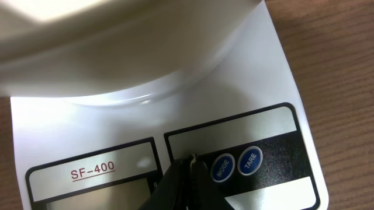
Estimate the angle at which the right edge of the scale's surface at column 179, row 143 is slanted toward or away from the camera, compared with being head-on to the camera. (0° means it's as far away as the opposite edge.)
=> Toward the camera by 4°
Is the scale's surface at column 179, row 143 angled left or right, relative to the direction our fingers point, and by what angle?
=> Left by 1°
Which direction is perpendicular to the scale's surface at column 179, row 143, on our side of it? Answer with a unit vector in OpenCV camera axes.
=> x=-0.03, y=-0.09, z=-1.00
